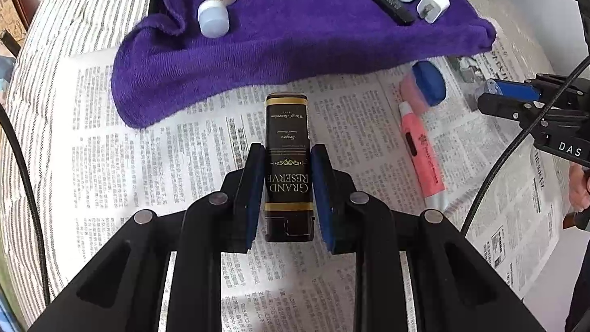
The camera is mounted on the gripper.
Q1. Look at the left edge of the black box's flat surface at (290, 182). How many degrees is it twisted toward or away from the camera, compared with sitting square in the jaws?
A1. 1 deg away from the camera

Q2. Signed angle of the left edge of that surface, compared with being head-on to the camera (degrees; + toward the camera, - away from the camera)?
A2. 1

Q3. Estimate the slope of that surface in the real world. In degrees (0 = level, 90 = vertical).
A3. 8 deg

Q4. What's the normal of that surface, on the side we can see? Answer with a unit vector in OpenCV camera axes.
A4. x=0.03, y=-0.16, z=-0.99

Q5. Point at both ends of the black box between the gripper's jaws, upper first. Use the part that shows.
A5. (287, 93) and (289, 242)

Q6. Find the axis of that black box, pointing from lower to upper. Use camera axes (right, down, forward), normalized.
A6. x=-0.02, y=-0.98, z=0.17

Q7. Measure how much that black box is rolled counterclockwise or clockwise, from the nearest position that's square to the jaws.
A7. 1 deg counterclockwise

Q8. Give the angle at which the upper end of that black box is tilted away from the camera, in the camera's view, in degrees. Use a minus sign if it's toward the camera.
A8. 10

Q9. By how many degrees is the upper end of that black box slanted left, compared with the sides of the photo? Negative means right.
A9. 1

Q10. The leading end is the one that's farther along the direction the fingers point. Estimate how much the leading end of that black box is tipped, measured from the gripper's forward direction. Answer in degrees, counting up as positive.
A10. 47

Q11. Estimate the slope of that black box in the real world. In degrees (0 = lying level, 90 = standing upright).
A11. 1 deg

